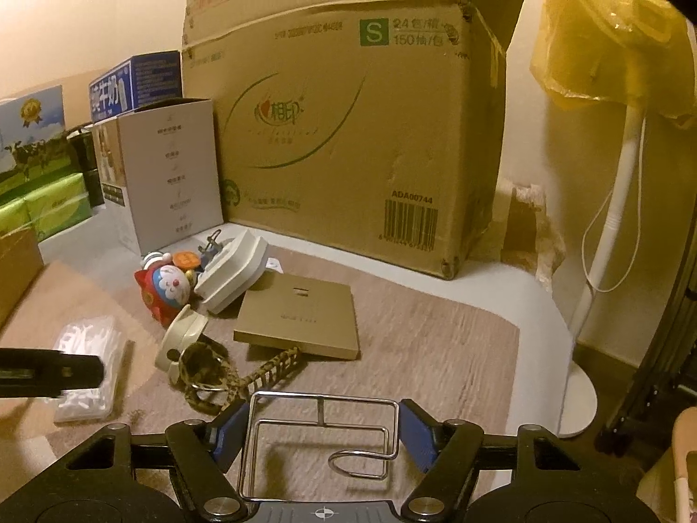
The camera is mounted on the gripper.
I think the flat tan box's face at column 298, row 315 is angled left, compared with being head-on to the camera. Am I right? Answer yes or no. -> no
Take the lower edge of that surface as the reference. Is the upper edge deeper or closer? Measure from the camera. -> deeper
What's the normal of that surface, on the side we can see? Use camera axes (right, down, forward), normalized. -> x=0.26, y=-0.86, z=-0.44
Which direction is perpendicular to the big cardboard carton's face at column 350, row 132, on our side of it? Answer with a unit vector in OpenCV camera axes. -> x=-0.52, y=0.38, z=-0.77
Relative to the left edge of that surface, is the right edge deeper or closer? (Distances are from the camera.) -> closer
